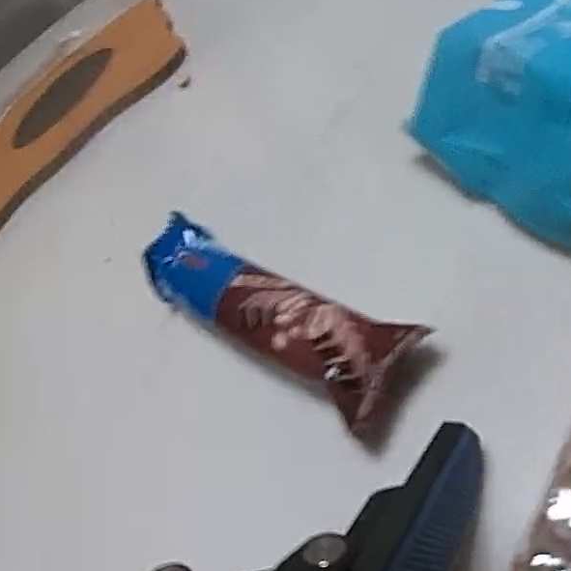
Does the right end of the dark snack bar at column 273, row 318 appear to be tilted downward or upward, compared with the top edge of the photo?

Down

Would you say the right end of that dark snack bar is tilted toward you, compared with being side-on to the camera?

Yes

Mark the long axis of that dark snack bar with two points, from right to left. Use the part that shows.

column 403, row 389 and column 150, row 240

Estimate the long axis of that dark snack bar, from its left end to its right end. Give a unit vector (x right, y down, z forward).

x=0.65, y=0.32, z=-0.69

